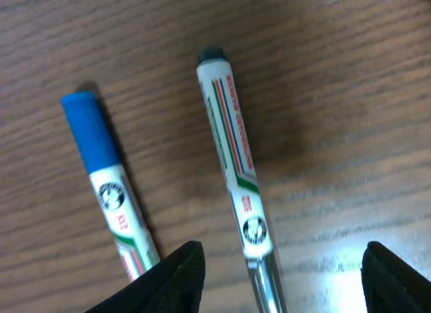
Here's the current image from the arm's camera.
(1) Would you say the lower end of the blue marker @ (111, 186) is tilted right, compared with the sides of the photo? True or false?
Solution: true
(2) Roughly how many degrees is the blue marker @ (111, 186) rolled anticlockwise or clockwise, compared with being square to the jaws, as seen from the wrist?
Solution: anticlockwise by 22 degrees
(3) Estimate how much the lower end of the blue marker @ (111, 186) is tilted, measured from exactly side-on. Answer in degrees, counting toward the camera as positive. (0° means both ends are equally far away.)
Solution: 3
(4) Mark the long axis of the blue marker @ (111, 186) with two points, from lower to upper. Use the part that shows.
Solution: (145, 274) and (75, 92)
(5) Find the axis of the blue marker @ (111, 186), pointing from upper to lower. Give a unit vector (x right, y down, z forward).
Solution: x=0.34, y=0.94, z=-0.04
